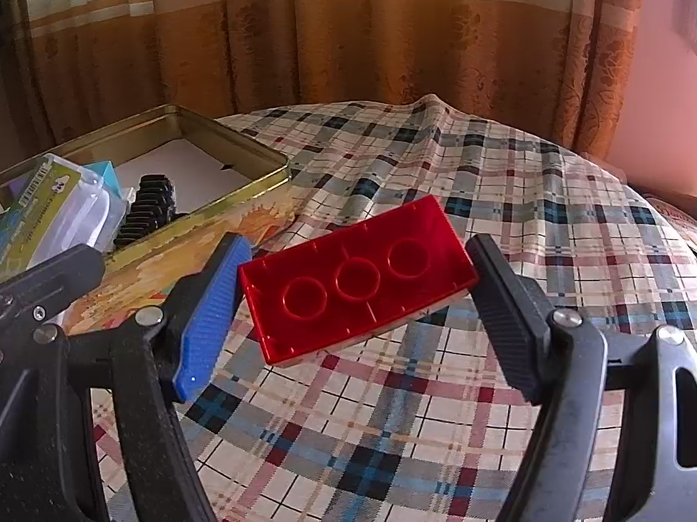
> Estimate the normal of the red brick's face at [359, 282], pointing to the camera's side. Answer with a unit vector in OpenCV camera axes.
[-0.09, -0.24, -0.97]
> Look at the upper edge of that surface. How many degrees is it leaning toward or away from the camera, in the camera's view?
away from the camera by 11 degrees
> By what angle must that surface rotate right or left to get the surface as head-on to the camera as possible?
turn it right by 4 degrees
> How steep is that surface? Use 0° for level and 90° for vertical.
31 degrees
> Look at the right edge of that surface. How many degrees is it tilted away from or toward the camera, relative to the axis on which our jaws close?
toward the camera by 5 degrees
